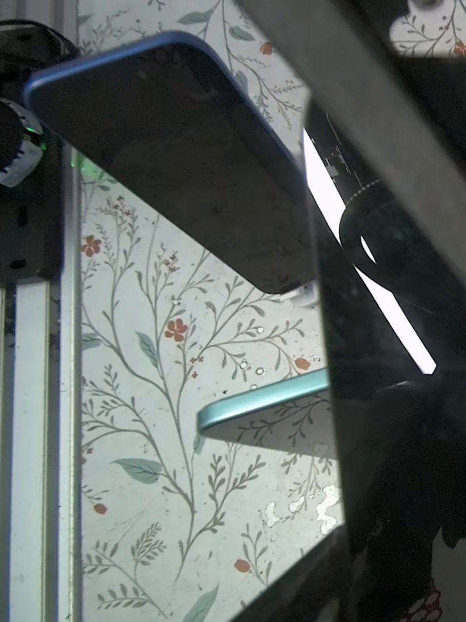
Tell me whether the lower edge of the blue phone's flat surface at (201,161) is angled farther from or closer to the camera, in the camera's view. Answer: farther
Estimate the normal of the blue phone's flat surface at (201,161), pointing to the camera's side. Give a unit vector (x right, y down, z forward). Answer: (0.07, 0.78, -0.62)
